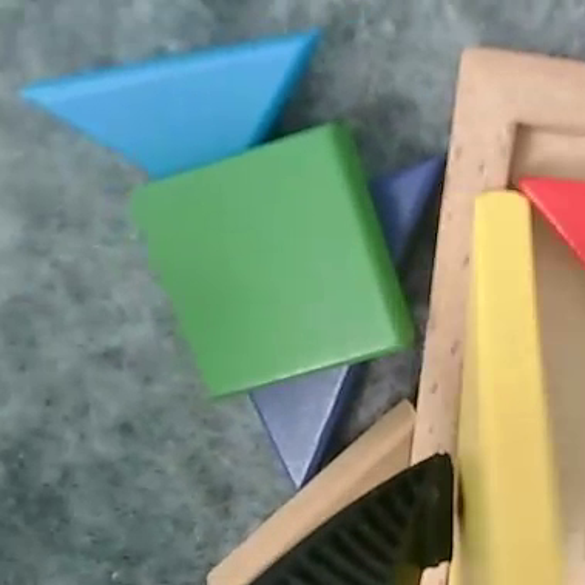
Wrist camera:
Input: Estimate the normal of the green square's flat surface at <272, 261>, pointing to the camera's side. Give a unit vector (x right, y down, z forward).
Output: (-0.39, 0.17, -0.91)
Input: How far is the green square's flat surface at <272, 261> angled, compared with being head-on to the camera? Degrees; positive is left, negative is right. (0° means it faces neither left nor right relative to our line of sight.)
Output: 24
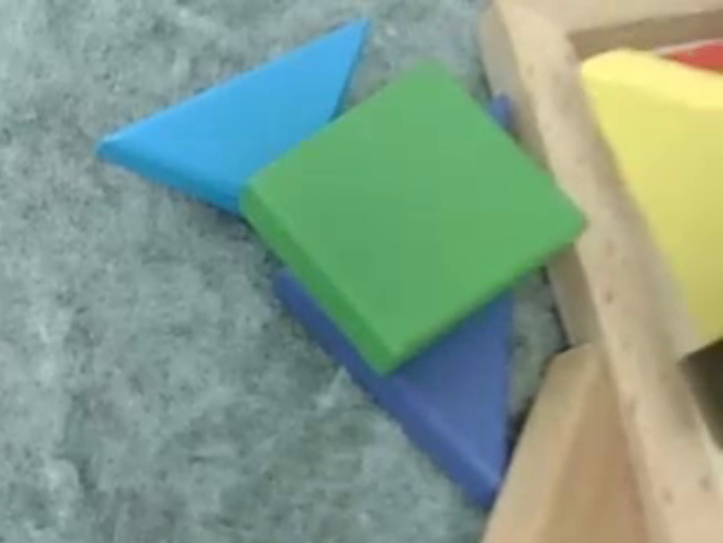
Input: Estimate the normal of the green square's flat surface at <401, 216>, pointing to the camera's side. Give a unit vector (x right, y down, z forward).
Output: (0.24, -0.44, -0.86)
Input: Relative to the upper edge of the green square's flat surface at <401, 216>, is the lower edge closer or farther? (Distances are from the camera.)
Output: Closer.
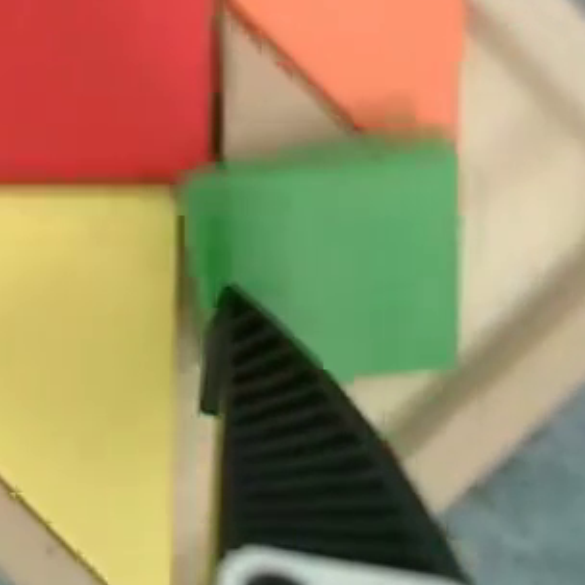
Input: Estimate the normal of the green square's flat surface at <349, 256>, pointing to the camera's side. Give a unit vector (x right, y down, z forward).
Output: (0.22, 0.20, -0.95)
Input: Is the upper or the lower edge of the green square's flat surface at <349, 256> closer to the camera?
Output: The upper edge.
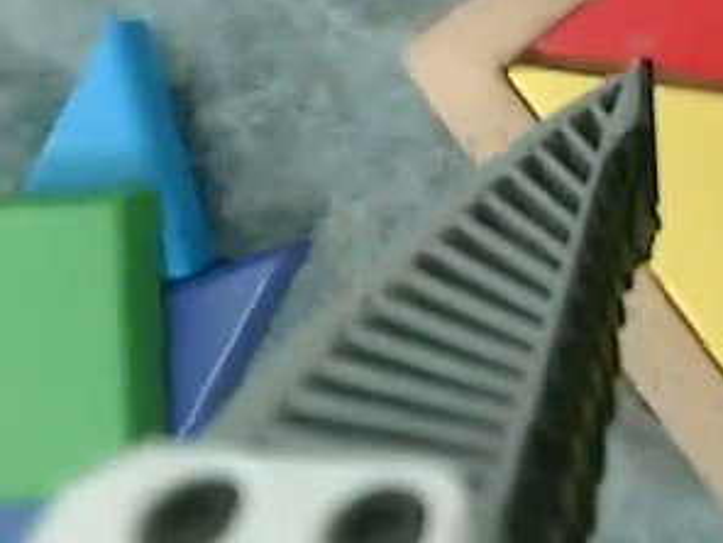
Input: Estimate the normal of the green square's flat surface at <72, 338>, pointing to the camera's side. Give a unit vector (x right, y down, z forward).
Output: (-0.30, 0.18, -0.94)
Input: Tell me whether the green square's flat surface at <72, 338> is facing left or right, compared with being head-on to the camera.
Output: Left.
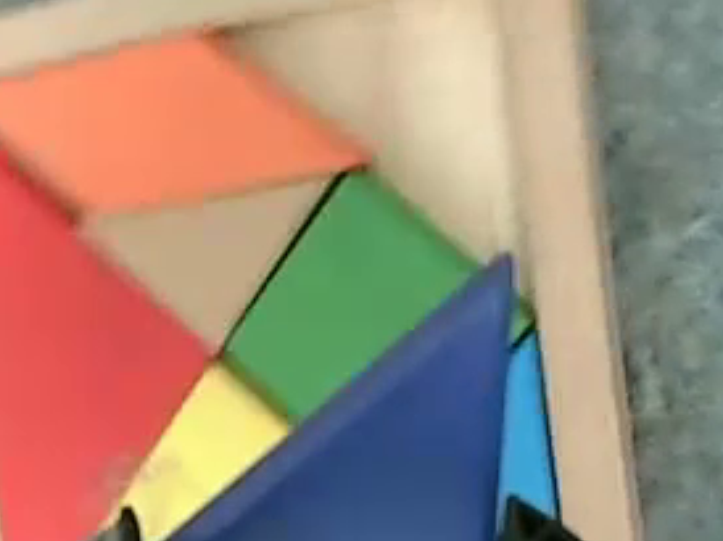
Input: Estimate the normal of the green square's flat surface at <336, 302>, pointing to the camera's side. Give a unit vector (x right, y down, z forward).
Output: (-0.32, 0.11, -0.94)
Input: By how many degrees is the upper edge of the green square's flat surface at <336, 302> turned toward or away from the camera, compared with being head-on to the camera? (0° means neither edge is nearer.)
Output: 8 deg toward the camera.
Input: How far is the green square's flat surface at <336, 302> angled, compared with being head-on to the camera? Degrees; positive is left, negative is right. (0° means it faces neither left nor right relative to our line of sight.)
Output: 20
